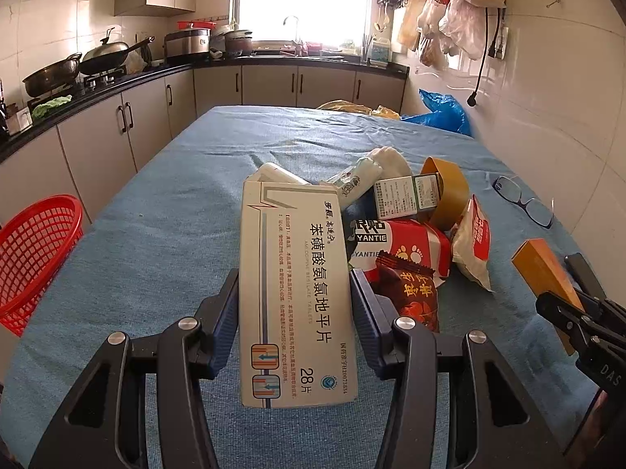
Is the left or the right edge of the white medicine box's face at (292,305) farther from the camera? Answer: the right edge
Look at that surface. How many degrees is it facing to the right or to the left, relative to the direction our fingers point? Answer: 12° to the right
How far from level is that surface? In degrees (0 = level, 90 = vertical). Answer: 26°
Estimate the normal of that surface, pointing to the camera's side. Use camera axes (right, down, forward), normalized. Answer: [0.22, -0.38, -0.90]
